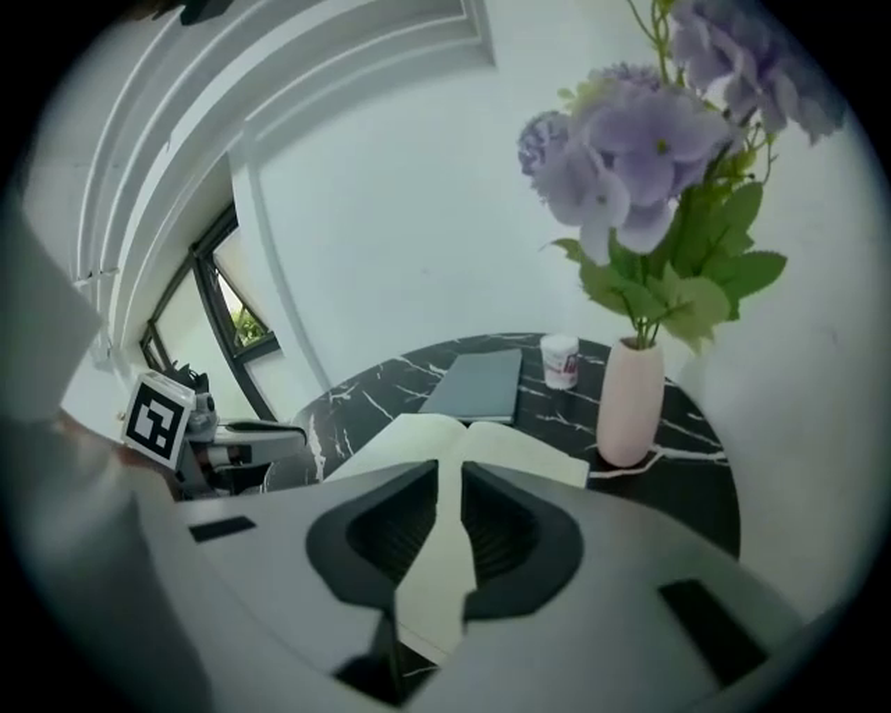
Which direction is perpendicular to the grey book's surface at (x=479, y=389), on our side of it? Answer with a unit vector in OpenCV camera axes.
[-0.24, -0.90, -0.37]
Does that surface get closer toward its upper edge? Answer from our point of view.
No.
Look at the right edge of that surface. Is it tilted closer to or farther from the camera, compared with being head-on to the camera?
Closer.
